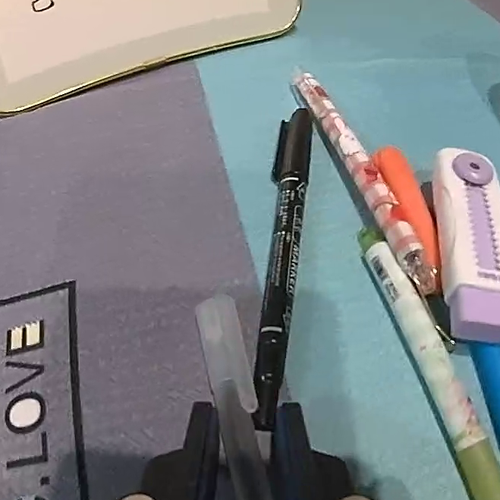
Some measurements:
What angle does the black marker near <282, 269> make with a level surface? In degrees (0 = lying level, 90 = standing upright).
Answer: 2 degrees
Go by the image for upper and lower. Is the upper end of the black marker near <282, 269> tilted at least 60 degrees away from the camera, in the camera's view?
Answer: nope
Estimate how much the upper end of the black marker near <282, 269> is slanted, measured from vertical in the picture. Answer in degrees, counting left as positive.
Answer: -7
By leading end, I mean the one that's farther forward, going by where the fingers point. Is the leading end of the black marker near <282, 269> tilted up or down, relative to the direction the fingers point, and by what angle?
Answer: 45 degrees up
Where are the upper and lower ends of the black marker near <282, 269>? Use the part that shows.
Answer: <300, 107> and <262, 431>
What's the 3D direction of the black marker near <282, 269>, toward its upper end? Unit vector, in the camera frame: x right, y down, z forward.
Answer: (0.13, -0.80, 0.58)
